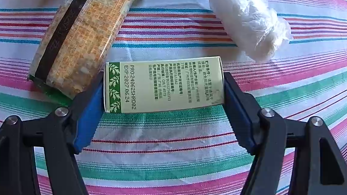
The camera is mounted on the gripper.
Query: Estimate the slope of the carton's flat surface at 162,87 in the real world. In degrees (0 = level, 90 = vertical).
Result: 5 degrees
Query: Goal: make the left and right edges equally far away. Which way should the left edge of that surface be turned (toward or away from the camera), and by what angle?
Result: Turn it away from the camera by 2 degrees
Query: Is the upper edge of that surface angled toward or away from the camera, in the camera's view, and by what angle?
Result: Away from the camera by 4 degrees
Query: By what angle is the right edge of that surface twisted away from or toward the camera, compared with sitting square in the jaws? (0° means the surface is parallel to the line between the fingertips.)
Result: Away from the camera by 2 degrees
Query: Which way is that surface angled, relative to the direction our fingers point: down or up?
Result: Up
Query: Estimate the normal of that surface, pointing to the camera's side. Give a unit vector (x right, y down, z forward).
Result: x=0.09, y=-0.01, z=-1.00
